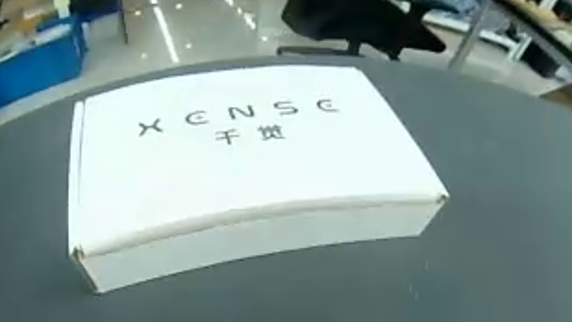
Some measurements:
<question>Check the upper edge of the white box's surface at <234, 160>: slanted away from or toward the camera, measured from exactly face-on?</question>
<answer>Away from the camera</answer>
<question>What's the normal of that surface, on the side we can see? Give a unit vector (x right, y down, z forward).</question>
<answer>[0.13, -0.72, -0.68]</answer>
